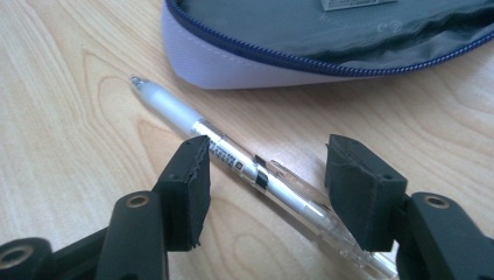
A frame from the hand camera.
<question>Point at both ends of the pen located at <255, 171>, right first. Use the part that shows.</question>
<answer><395, 279> and <133, 75></answer>
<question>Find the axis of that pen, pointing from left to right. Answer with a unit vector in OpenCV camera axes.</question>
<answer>(0.76, 0.56, -0.32)</answer>
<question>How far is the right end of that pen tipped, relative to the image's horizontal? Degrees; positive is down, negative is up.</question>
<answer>38</answer>
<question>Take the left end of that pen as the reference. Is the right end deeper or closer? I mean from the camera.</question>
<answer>Closer.</answer>
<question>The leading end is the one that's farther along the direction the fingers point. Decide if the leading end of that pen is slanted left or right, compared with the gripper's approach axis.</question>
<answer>Left.</answer>
